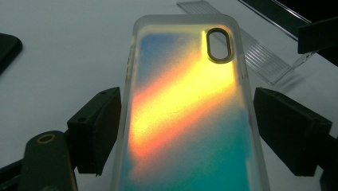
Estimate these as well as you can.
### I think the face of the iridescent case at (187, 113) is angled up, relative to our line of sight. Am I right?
yep

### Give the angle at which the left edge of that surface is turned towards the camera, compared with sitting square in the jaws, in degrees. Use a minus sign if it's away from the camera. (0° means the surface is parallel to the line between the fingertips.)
-4

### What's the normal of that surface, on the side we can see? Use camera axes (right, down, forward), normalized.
x=-0.08, y=-0.37, z=-0.92

